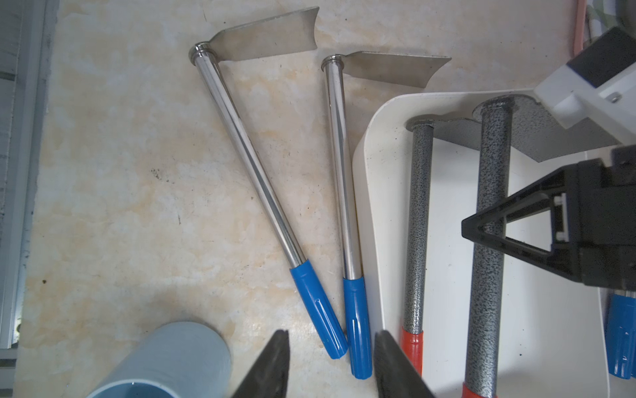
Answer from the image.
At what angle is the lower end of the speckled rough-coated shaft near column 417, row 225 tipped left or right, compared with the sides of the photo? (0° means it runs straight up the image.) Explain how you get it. Ends: lower column 411, row 333; upper column 423, row 122
Result: 3° left
